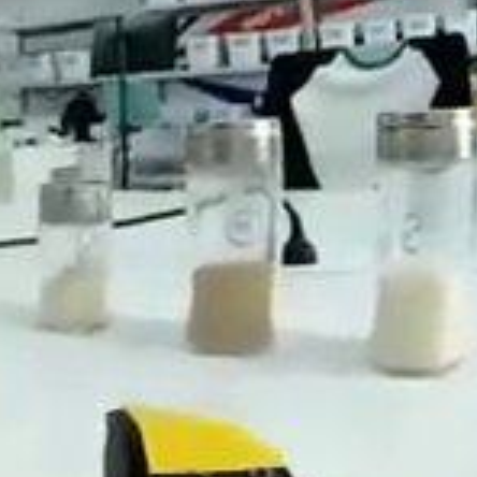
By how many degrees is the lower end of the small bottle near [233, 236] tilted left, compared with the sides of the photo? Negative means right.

2

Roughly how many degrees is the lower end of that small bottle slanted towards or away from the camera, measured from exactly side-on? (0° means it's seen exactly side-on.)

away by 8°

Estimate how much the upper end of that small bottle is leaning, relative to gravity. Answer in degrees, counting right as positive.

2

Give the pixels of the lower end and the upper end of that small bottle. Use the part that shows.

[225, 353] and [234, 118]

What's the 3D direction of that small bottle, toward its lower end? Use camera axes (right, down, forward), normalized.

(-0.02, 0.99, 0.15)

